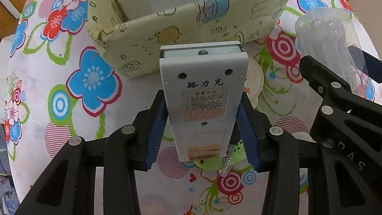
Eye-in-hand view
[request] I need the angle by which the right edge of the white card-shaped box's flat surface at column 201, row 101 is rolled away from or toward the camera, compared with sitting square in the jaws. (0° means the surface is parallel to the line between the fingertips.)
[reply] 5° away
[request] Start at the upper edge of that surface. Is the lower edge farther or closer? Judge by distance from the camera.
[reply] Farther
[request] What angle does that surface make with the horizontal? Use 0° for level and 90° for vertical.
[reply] 57°
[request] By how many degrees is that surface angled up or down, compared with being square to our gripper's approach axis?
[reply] 14° down
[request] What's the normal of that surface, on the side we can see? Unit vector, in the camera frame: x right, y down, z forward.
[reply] x=0.06, y=0.74, z=-0.67
